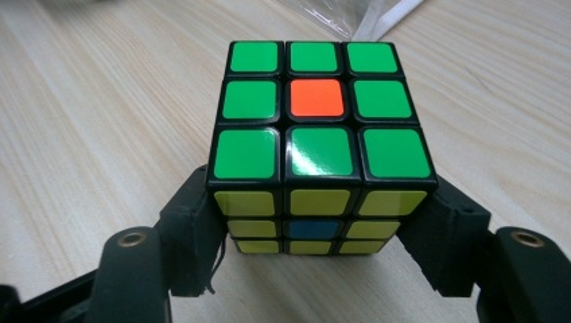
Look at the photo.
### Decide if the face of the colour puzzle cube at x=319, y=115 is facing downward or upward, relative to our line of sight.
Upward

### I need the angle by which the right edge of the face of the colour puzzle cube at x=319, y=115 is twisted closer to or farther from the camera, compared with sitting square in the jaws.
Closer to the camera by 3°

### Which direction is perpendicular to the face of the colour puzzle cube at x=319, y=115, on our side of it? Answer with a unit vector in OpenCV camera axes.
(-0.04, -0.51, -0.86)

